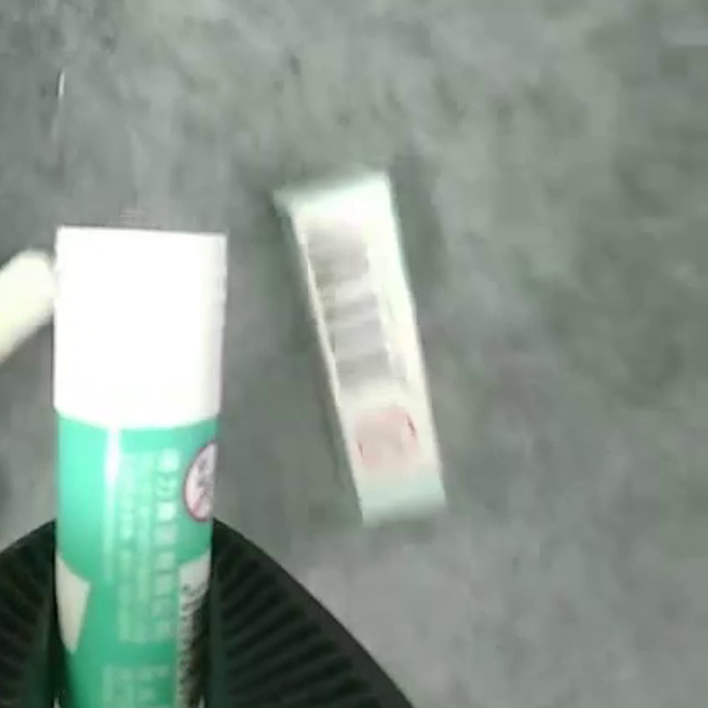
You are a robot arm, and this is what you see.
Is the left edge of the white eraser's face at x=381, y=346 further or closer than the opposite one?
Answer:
closer
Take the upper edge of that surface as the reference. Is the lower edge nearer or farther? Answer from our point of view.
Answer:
farther
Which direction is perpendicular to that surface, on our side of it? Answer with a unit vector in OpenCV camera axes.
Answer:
[0.38, 0.22, -0.90]
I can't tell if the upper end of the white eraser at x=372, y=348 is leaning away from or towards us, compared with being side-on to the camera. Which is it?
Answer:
towards
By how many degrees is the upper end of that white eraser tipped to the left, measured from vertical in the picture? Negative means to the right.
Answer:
10
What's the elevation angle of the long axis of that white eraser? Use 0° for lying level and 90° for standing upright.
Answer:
3 deg
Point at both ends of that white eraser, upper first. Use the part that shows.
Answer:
x=341, y=175 and x=402, y=518
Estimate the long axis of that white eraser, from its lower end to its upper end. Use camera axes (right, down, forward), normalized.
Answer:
[-0.18, -0.94, -0.30]
